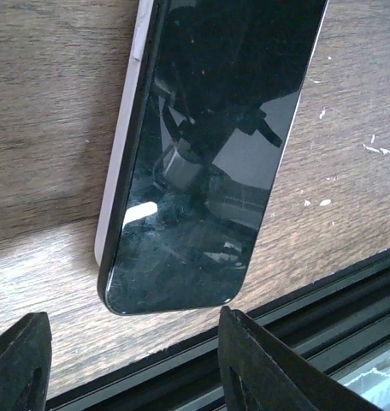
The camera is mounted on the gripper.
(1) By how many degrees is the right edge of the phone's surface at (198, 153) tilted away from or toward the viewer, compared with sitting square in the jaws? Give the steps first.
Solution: Normal (right, down, forward): x=0.59, y=0.28, z=-0.76
Line between the fingertips: x=0.98, y=-0.01, z=0.18
Result: 26° away
